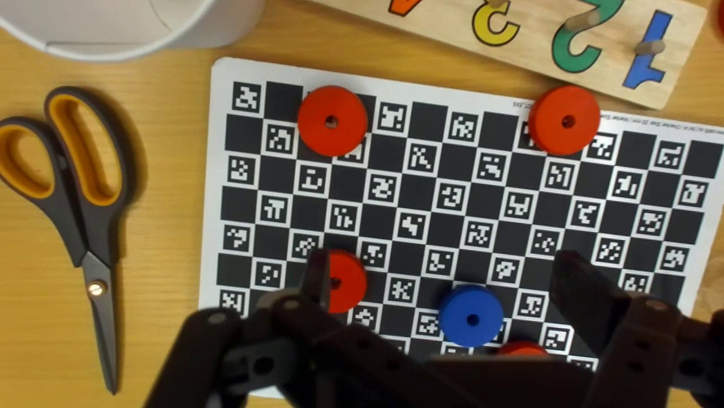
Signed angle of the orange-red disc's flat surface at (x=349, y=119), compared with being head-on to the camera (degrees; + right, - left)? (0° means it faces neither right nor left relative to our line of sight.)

-2

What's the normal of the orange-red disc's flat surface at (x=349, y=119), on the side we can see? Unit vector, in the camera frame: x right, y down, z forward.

(0.00, 0.17, -0.99)

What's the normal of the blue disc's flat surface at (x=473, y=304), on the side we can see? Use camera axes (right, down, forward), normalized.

(0.02, 0.20, -0.98)

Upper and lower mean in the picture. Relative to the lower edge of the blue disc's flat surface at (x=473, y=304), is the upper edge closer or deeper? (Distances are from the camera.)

closer

